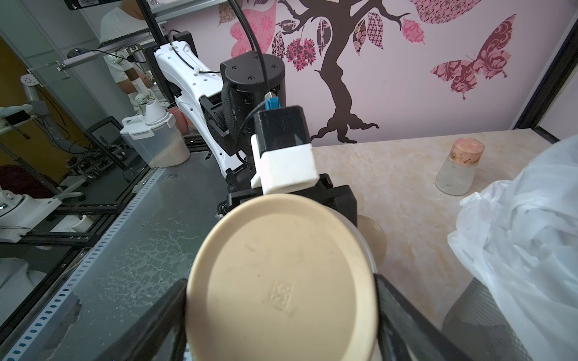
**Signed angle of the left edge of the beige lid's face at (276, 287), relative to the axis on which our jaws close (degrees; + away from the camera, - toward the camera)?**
6

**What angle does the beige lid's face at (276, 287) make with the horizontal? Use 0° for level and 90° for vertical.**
27 degrees

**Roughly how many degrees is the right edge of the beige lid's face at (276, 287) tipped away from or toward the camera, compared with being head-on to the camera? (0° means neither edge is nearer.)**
Toward by 7 degrees

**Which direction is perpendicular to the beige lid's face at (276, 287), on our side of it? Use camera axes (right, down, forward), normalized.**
(-0.07, -0.34, -0.94)

